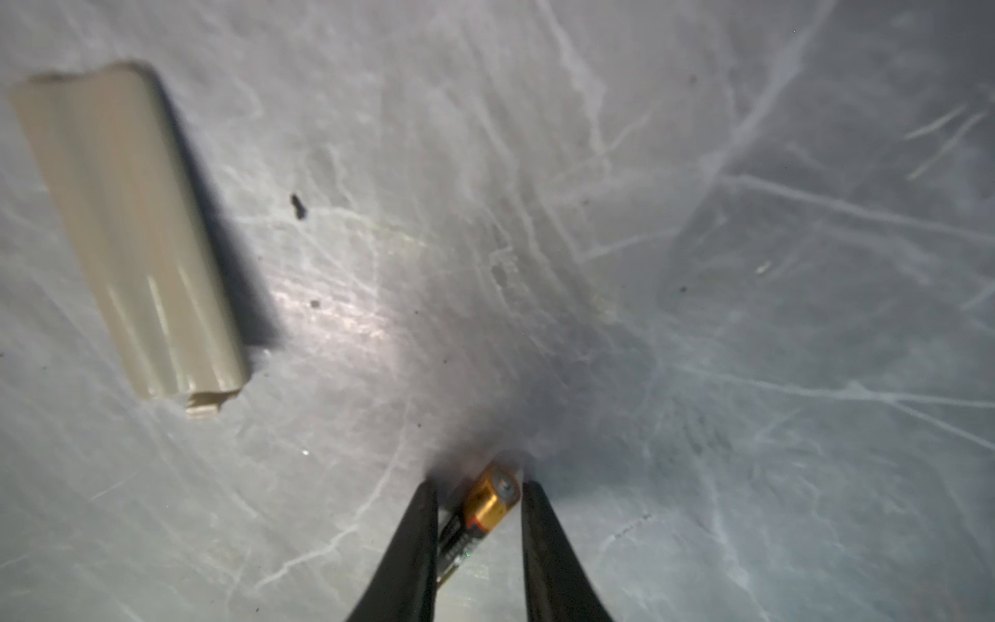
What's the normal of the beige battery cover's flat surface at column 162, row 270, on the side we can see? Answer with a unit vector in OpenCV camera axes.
x=0.08, y=0.27, z=-0.96

